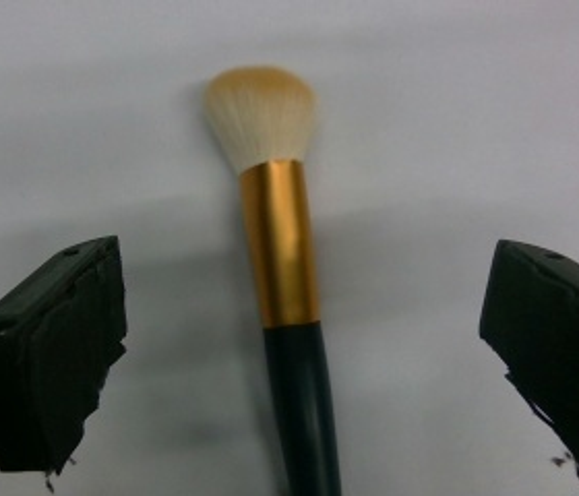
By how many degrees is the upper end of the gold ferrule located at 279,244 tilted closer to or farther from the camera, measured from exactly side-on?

farther by 3 deg

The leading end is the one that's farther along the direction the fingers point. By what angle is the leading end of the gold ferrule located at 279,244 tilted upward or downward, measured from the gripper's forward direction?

up by 69 deg

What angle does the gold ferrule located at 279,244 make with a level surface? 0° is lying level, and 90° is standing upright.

5 deg

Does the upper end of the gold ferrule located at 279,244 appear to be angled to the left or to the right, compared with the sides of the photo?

left

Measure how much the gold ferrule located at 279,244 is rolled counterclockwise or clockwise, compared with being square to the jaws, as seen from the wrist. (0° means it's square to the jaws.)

CCW by 11 deg

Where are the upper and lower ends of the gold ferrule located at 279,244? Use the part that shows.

265,163 and 294,325

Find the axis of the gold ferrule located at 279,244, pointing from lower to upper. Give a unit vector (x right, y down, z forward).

[-0.18, -0.98, 0.05]

